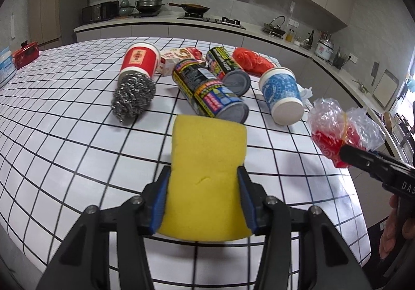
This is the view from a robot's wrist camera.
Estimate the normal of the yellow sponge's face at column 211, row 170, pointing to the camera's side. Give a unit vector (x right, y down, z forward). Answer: x=0.18, y=-0.48, z=-0.86
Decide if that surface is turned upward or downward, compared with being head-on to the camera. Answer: up
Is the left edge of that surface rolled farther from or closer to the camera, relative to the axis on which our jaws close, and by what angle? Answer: closer by 8°
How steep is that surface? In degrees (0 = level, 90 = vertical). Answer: 10°
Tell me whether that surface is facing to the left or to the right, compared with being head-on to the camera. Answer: right
